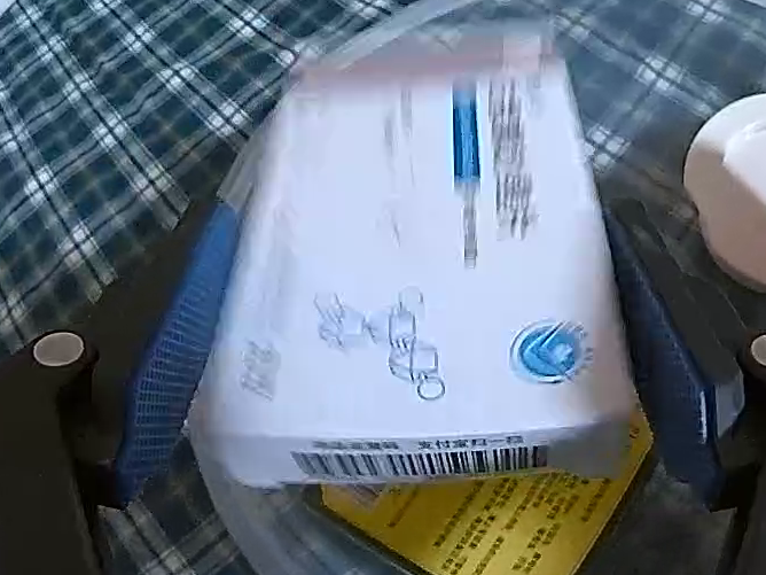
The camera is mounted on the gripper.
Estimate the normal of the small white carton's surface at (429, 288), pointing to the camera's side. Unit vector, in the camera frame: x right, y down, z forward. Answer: [-0.08, -0.50, -0.86]
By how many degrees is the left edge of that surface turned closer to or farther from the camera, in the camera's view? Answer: Farther by 2°.
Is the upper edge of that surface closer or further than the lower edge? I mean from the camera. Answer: Further.
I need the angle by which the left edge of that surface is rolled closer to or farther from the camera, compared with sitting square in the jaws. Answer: Farther by 3°.
